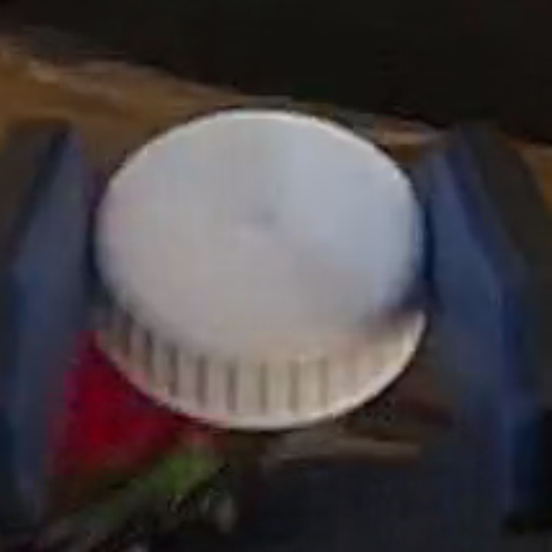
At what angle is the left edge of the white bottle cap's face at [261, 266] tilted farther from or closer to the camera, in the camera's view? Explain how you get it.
Normal (right, down, forward): (0.03, -0.52, -0.85)
Result: 2 degrees closer to the camera.
